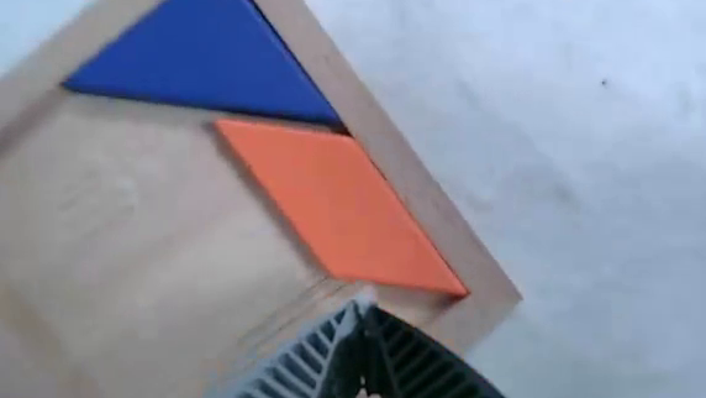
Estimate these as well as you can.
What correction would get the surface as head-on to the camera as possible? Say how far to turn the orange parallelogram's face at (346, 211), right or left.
turn it 5° right
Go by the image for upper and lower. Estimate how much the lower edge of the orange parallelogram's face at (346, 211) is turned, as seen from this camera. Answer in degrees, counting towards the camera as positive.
-4
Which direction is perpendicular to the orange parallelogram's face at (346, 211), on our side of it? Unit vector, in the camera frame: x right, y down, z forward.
x=-0.08, y=0.04, z=-1.00
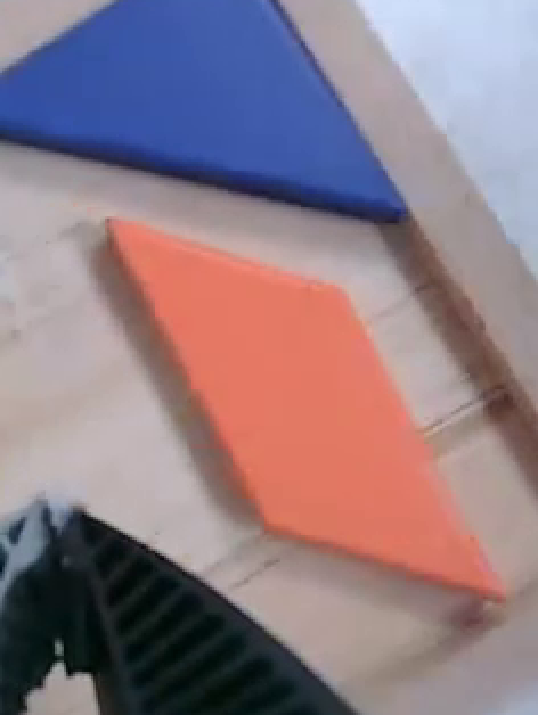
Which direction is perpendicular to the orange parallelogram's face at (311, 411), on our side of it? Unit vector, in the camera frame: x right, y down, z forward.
x=0.09, y=-0.02, z=-1.00
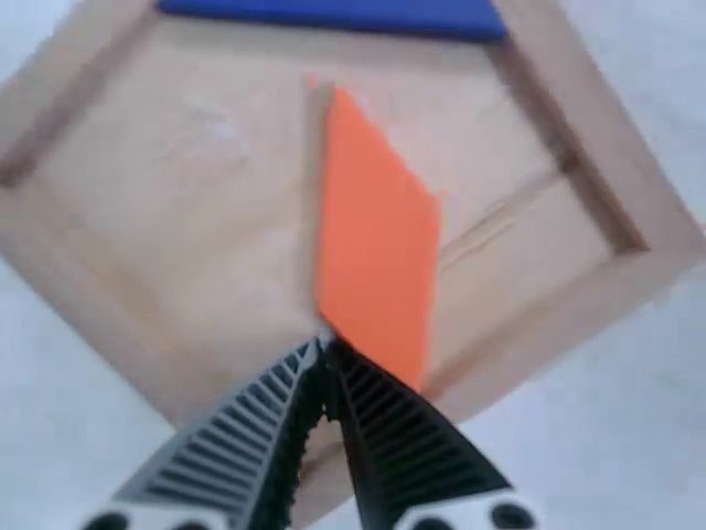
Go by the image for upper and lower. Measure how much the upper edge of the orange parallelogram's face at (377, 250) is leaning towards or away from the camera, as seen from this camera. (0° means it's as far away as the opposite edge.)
14° towards
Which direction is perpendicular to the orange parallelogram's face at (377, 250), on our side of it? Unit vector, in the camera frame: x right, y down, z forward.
x=-0.05, y=0.27, z=-0.96
